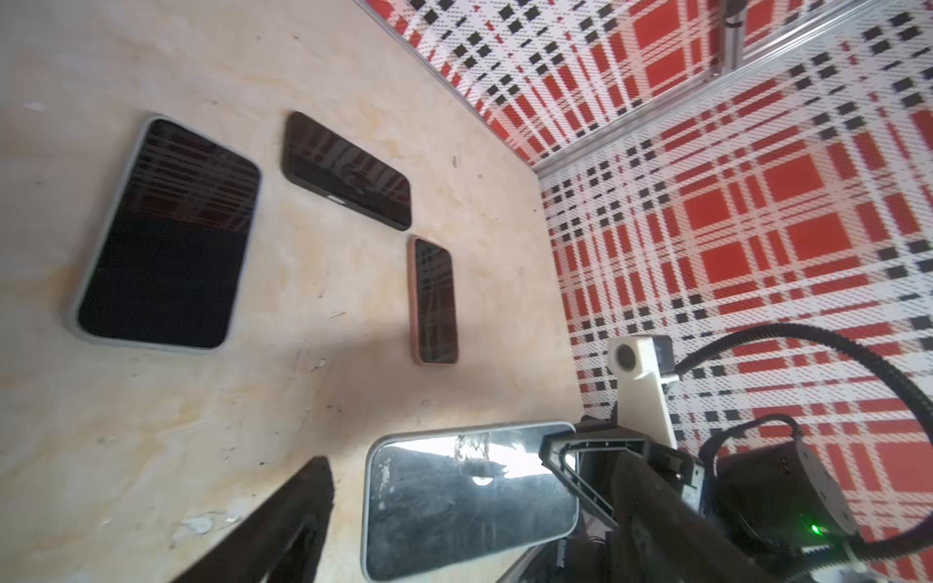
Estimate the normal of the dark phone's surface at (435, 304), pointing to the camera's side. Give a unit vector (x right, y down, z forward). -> (0.77, -0.26, -0.58)
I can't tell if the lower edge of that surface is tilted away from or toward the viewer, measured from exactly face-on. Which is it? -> toward
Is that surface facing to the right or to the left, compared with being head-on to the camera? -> right
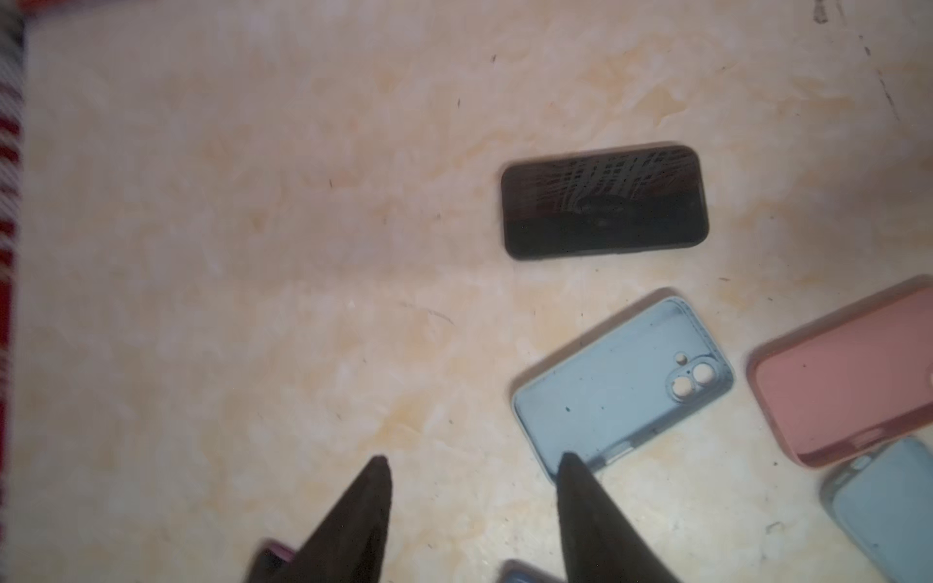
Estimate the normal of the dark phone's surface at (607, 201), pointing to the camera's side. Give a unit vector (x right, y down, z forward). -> (-0.14, -0.08, -0.99)
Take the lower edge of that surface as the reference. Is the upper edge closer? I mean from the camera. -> no
